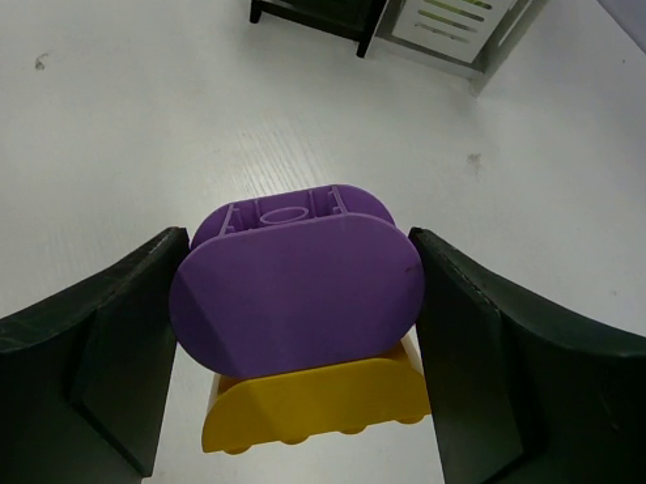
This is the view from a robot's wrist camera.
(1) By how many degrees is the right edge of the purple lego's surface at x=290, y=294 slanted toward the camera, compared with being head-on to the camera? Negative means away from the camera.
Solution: -2
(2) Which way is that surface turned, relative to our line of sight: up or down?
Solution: down
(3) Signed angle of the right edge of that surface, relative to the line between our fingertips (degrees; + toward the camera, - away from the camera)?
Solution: -3
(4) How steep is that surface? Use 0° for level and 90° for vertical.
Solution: 43 degrees
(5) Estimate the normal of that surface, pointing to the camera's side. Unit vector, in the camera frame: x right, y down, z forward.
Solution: x=0.09, y=0.36, z=-0.93
